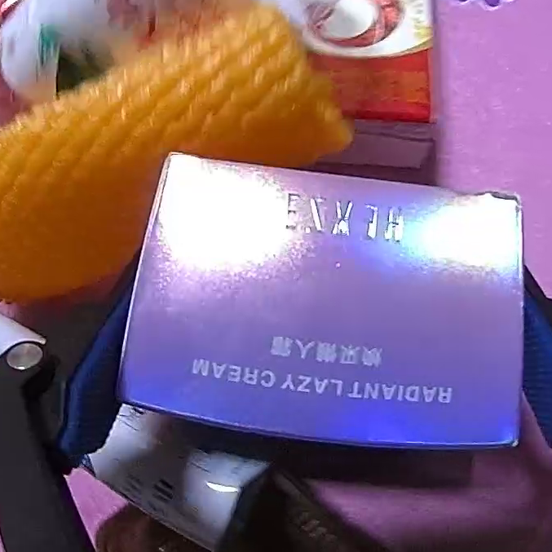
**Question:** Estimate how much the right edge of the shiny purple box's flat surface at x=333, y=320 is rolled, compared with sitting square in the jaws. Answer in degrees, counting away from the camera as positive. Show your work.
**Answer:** Normal (right, down, forward): x=-0.05, y=-0.22, z=-0.97
Line between the fingertips: x=1.00, y=0.02, z=-0.08
Result: 1

